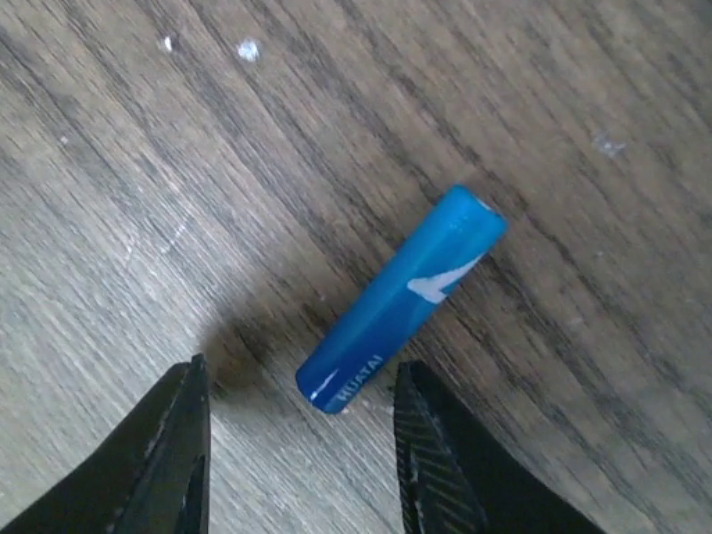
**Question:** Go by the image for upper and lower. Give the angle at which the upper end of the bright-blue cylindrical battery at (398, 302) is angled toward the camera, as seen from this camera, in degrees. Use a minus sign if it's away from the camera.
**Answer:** 18

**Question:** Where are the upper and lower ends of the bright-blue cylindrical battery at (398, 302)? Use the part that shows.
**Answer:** (483, 203) and (310, 402)

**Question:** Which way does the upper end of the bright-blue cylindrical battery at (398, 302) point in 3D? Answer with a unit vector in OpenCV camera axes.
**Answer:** (0.61, -0.74, -0.30)

